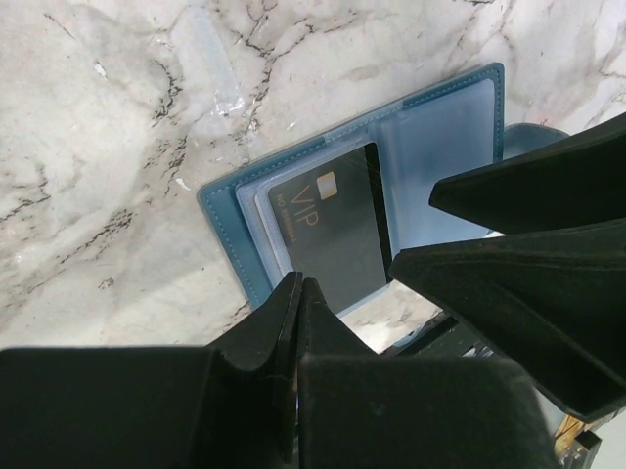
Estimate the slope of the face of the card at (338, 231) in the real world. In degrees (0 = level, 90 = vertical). 1 deg
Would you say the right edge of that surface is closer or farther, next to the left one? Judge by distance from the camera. farther
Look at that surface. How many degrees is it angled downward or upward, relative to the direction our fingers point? upward by 19 deg
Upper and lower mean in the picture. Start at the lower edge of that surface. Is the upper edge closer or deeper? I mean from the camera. closer
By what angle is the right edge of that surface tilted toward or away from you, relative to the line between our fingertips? away from me by 26 deg
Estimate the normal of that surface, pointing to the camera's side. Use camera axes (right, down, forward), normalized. (0.44, 0.45, -0.78)
